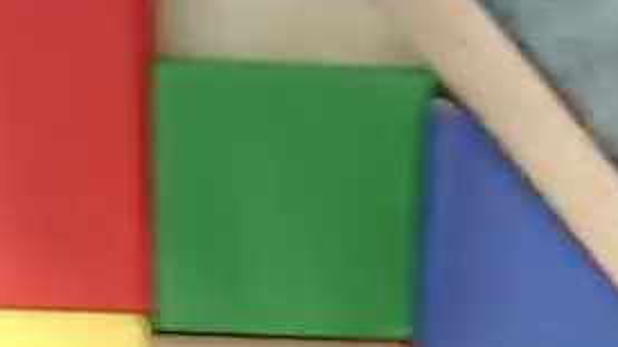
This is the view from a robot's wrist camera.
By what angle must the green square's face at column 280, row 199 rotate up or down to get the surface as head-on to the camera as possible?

Turn it up by 13°

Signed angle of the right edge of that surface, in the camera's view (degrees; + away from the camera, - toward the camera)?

-4

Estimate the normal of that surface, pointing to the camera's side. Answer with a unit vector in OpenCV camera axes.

[-0.04, 0.20, -0.98]

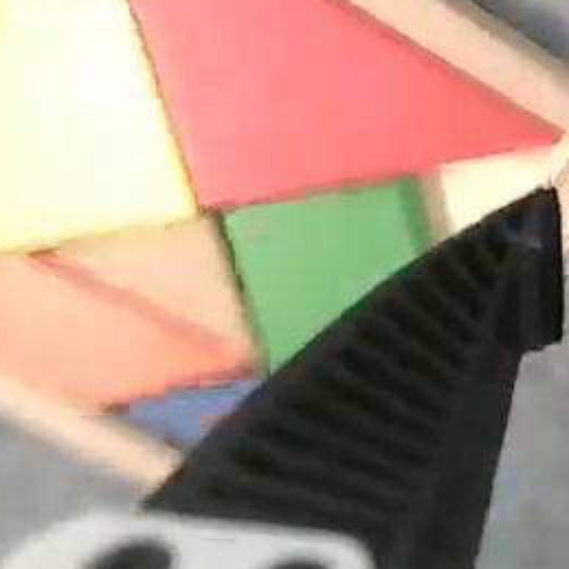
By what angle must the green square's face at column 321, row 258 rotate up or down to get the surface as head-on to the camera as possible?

Turn it up by 28°

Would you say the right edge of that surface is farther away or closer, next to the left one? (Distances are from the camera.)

Closer

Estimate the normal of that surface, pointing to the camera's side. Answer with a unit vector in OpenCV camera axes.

[-0.25, 0.48, -0.84]

